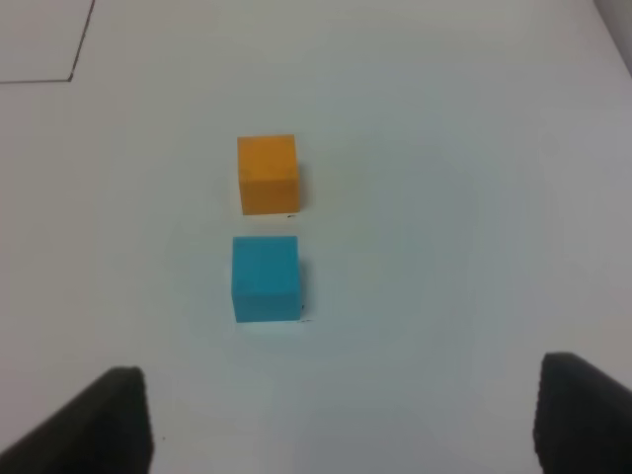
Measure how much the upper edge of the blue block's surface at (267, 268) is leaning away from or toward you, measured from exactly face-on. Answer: 27° away
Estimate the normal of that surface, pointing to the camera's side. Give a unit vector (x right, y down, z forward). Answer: [0.04, -0.50, -0.86]
